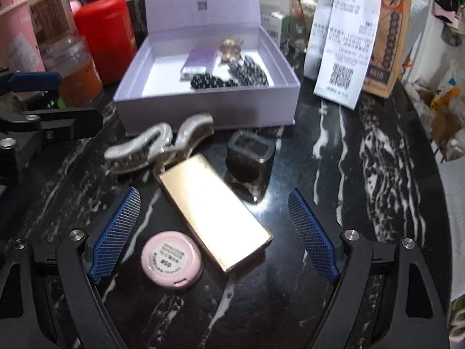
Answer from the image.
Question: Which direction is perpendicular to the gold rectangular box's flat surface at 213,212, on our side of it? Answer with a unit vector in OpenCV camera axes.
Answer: (0.00, -0.55, -0.83)

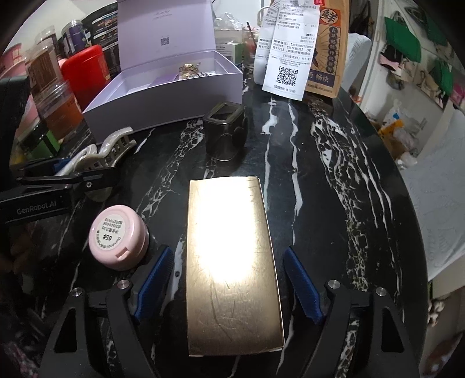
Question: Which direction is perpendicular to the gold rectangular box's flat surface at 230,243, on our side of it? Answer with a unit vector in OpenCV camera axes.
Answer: (0.00, -0.51, -0.86)

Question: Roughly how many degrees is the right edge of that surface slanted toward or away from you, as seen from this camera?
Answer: Toward me by 1 deg

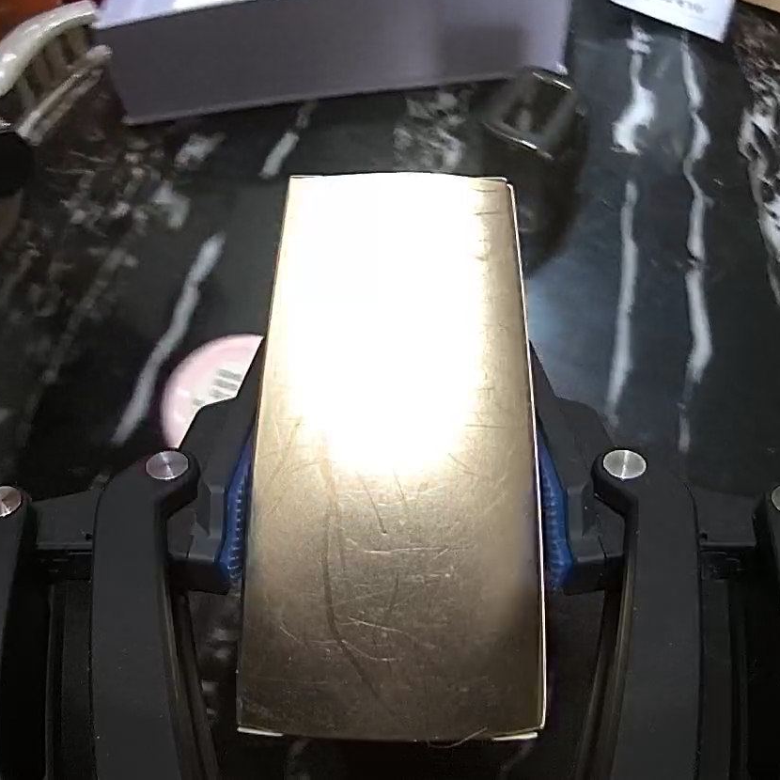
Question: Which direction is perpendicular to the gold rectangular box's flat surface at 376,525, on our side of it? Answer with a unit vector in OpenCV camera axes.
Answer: (-0.02, -0.36, -0.93)

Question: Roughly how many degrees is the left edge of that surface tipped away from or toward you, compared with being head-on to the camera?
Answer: Away from me by 3 deg

